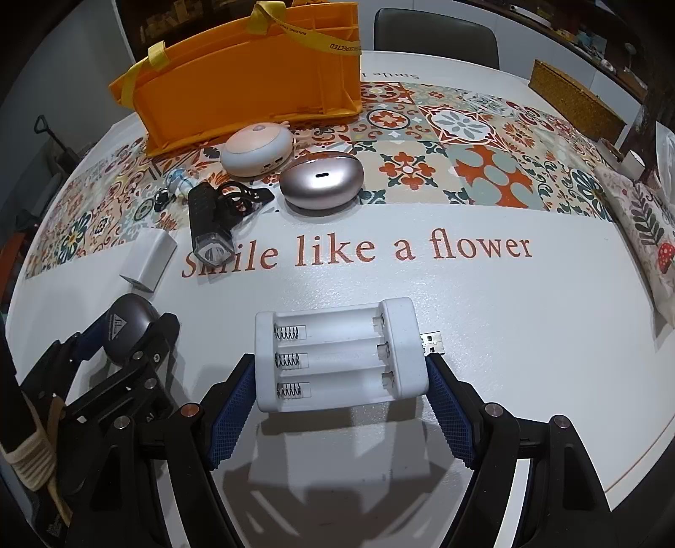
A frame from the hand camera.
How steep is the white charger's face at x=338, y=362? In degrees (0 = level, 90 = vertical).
5 degrees

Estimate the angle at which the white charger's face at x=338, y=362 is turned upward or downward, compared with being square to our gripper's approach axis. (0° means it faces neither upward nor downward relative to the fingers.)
44 degrees up

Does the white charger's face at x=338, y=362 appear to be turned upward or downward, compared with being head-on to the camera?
up

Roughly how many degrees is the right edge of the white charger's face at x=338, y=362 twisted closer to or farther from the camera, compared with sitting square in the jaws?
1 degree closer

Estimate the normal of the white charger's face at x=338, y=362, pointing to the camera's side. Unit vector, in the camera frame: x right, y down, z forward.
[-0.02, -0.54, -0.84]

